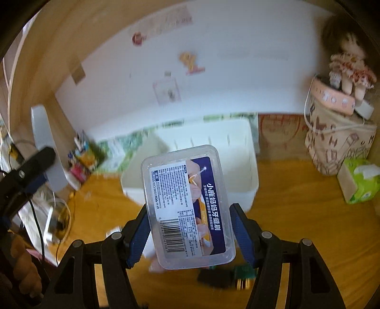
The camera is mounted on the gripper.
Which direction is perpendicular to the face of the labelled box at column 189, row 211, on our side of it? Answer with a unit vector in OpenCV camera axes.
[-0.14, -0.28, -0.95]

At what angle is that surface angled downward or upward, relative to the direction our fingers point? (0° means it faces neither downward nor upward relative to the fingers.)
26 degrees up

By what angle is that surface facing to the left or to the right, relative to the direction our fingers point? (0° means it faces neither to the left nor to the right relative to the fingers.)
8 degrees left

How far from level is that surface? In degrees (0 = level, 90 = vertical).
34 degrees

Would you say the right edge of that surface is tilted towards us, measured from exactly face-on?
yes

